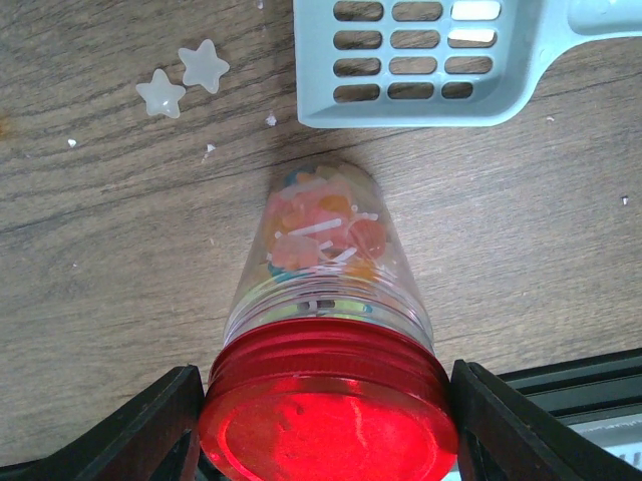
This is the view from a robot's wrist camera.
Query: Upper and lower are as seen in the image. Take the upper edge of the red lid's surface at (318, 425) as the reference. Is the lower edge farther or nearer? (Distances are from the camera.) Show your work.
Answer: Normal (right, down, forward): x=-0.06, y=0.50, z=-0.87
Result: Farther
